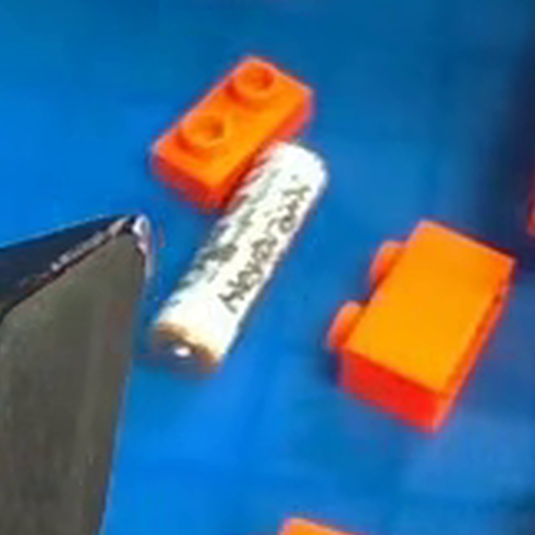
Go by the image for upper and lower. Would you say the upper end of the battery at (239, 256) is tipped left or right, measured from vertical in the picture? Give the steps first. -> Ends: upper (306, 148); lower (170, 366)
Result: Right.
